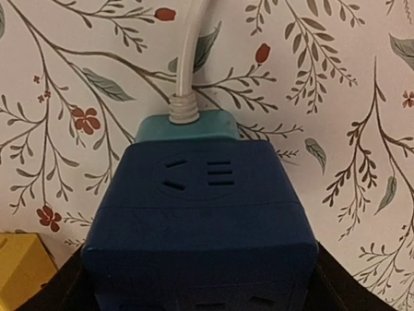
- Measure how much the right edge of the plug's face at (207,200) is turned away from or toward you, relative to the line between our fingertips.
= 0°
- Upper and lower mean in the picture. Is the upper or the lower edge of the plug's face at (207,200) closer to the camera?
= the lower edge
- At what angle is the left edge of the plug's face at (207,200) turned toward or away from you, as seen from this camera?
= 0°
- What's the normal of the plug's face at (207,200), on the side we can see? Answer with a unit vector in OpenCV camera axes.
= [-0.01, -0.86, -0.50]
